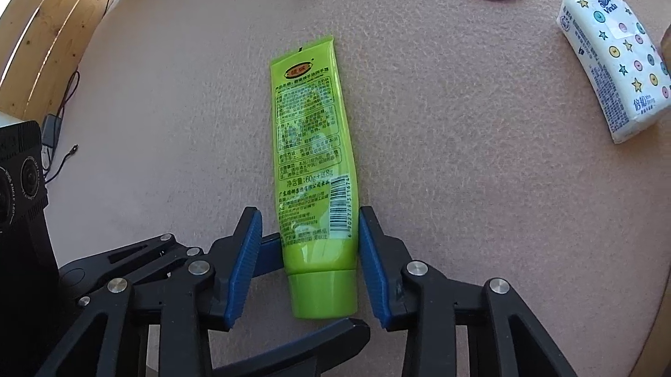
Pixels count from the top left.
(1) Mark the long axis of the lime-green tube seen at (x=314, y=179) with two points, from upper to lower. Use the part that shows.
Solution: (x=302, y=39) and (x=325, y=319)
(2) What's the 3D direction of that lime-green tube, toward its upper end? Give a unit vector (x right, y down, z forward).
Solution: x=-0.11, y=-0.95, z=0.29
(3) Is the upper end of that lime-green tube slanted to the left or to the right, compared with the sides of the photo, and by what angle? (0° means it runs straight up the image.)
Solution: Left by 5 degrees
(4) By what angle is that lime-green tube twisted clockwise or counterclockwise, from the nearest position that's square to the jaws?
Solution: CCW by 5 degrees
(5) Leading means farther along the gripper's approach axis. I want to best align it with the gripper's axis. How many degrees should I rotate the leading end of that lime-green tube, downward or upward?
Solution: Turn it down by 48 degrees
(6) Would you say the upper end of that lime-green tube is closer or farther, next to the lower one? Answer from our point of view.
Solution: Farther
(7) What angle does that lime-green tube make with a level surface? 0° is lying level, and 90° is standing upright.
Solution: 5 degrees
